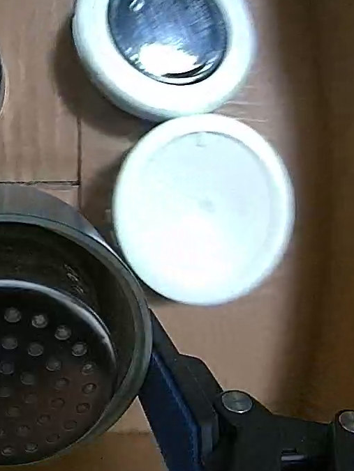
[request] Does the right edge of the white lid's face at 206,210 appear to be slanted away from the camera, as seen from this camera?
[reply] Yep.
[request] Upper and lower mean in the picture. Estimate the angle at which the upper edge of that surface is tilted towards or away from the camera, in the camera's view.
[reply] 2 deg towards the camera.
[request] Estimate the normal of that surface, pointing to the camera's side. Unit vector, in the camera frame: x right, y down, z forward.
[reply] x=0.22, y=0.09, z=-0.97
